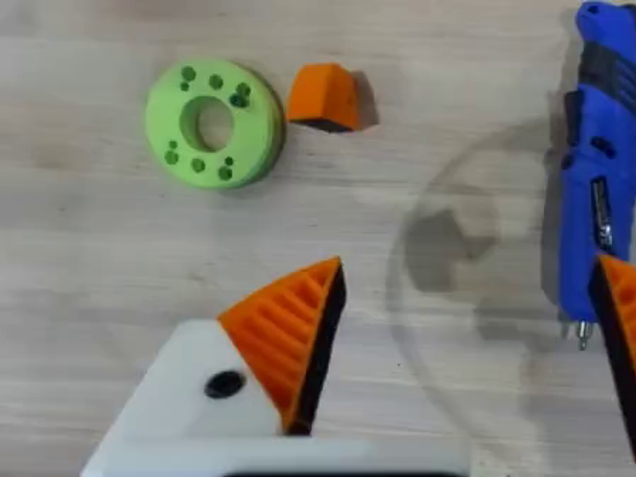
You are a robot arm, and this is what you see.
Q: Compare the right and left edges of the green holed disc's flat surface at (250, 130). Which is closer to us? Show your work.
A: Normal (right, down, forward): [-0.31, 0.13, -0.94]
Result: right
